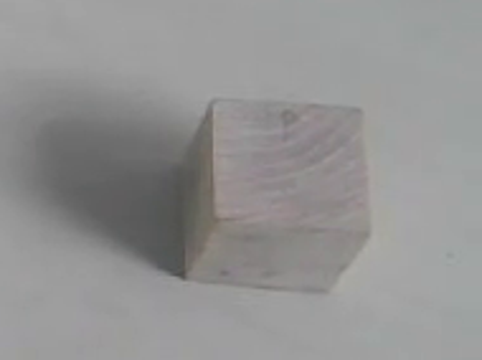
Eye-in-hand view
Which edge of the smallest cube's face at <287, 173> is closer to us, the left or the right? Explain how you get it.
Normal (right, down, forward): (0.22, -0.46, -0.86)
Result: The left edge.

